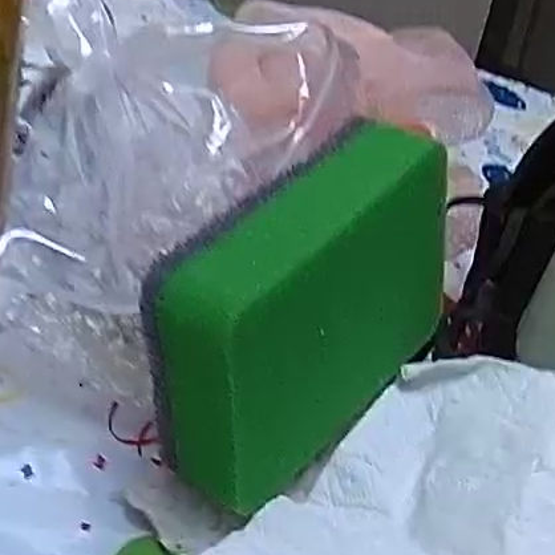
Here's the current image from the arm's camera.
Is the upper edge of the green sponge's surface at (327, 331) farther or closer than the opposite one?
Closer
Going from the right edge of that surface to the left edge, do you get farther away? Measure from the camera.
Nope
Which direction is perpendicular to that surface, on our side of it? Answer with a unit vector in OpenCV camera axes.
(0.79, 0.31, -0.53)
